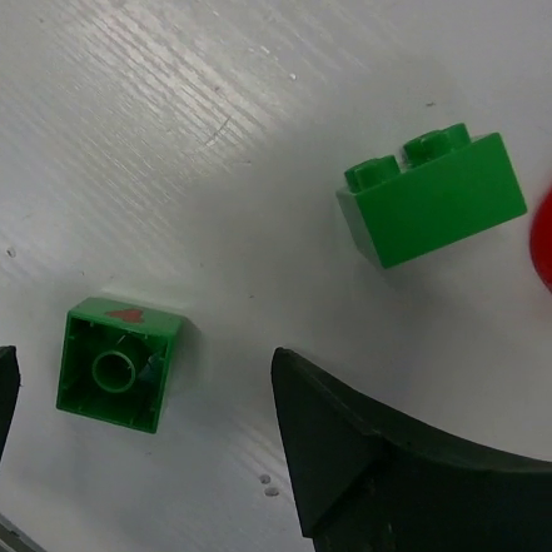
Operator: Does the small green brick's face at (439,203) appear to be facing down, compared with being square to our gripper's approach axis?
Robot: no
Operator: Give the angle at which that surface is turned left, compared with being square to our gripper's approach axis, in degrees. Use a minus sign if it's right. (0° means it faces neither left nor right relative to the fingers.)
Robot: 17
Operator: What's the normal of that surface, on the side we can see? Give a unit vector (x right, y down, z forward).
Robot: (-0.02, 0.17, -0.99)
